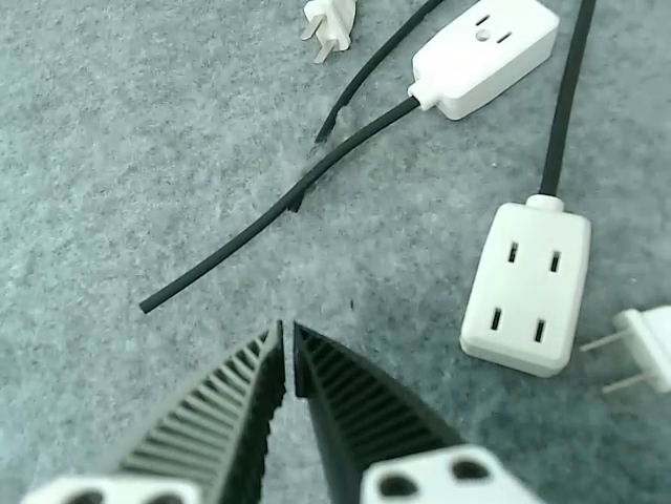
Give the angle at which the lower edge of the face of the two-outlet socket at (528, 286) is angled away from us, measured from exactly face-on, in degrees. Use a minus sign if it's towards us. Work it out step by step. Normal (right, down, forward): [-0.24, -0.38, -0.89]
Result: -19
